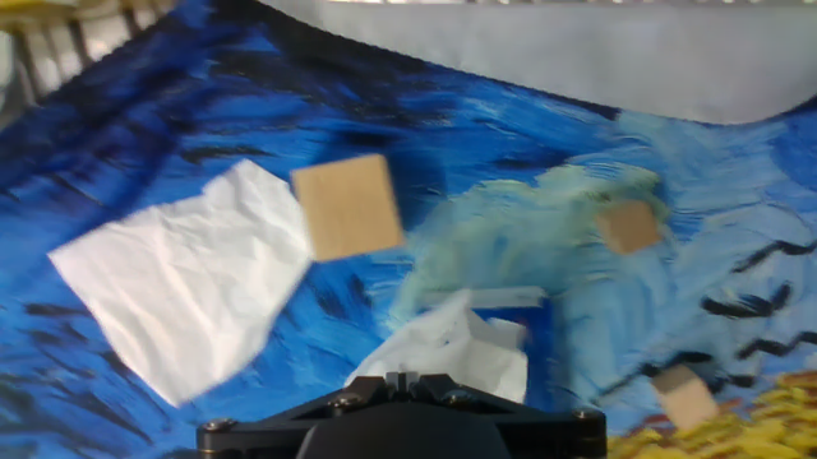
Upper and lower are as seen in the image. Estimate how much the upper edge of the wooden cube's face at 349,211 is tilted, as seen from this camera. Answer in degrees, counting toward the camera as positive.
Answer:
4
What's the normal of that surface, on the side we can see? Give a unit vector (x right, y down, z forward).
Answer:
[-0.01, 0.10, -0.99]
